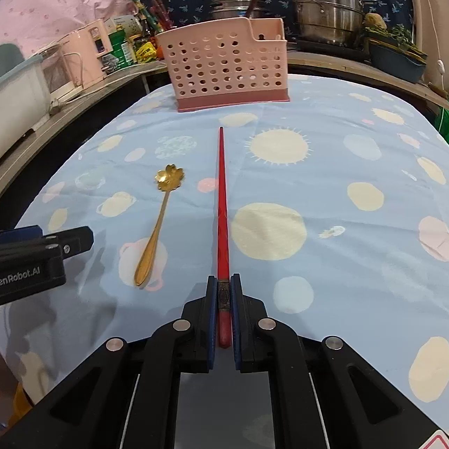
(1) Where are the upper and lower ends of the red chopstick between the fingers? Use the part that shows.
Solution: (221, 127) and (224, 348)
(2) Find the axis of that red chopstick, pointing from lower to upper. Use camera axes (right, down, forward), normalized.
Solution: (-0.02, -0.76, 0.65)
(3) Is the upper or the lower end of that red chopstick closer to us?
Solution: lower
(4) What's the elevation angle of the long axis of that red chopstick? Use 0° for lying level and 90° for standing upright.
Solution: 2°
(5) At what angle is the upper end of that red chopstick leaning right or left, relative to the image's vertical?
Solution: 1° left
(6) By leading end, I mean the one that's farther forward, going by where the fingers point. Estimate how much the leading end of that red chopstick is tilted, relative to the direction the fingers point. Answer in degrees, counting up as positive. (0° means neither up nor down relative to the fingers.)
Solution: 36
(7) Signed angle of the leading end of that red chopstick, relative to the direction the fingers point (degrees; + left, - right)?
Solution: 1
